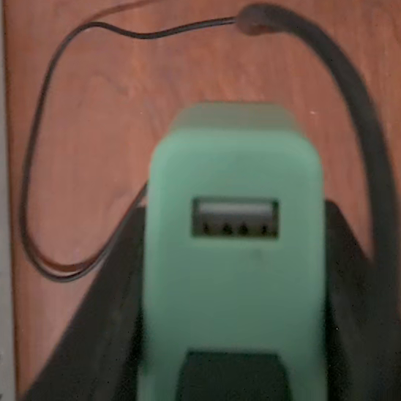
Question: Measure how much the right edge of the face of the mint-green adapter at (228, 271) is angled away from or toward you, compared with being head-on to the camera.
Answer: 4° toward me

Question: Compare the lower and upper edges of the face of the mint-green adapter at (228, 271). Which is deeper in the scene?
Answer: The lower edge

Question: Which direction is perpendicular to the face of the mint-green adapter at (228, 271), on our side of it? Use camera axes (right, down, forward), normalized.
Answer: x=-0.12, y=0.29, z=-0.95

